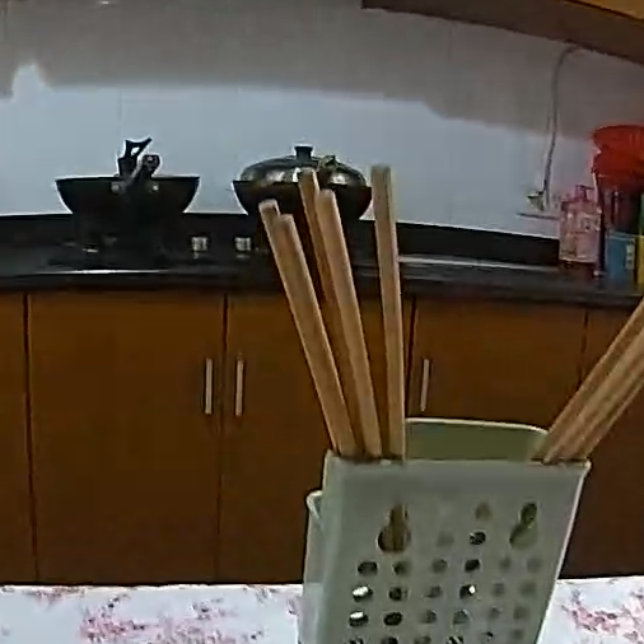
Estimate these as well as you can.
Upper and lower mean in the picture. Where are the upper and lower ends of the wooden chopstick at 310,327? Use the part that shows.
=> 270,199 and 347,458
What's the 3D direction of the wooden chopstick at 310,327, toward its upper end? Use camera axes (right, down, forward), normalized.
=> (-0.24, -0.84, -0.49)
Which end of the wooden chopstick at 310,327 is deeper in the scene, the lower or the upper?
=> lower
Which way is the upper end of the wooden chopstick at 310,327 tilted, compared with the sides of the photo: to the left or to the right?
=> left
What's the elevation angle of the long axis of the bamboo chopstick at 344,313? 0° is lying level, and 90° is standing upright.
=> 61°
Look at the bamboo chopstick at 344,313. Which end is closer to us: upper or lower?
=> upper
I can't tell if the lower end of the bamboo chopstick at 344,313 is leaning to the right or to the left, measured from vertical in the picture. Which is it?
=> right
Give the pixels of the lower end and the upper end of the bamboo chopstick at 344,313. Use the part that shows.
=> 370,459 and 312,168
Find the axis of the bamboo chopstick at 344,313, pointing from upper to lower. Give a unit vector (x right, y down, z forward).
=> (0.17, 0.83, 0.53)
